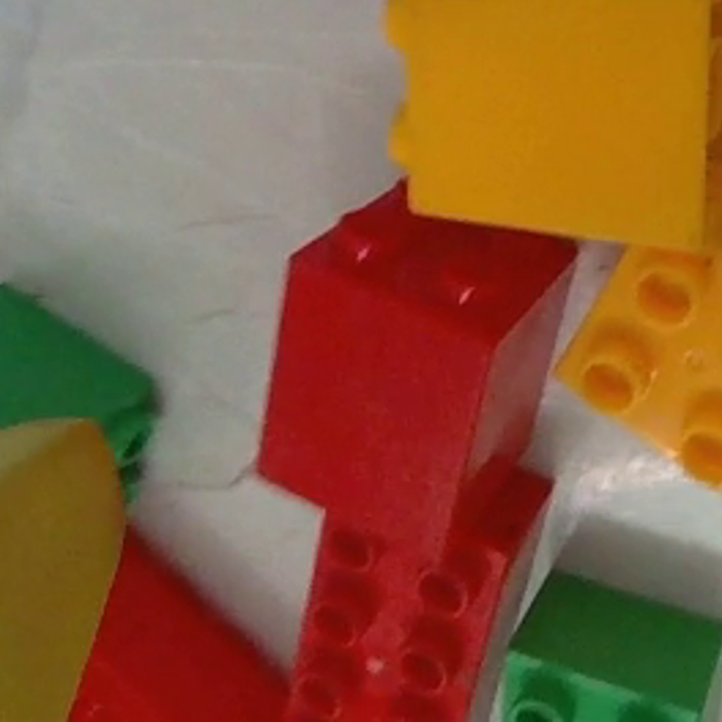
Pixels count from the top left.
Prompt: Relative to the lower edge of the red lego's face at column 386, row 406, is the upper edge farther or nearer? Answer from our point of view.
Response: nearer

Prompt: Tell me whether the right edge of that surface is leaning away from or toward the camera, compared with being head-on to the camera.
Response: toward the camera

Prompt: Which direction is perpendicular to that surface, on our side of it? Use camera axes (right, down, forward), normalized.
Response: [-0.51, 0.44, -0.73]

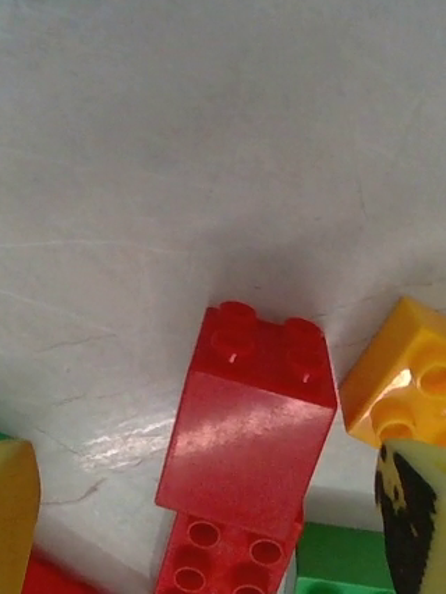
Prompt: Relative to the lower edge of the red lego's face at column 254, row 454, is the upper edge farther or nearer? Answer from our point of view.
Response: nearer

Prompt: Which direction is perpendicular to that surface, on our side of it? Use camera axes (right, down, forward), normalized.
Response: [-0.09, 0.38, -0.92]

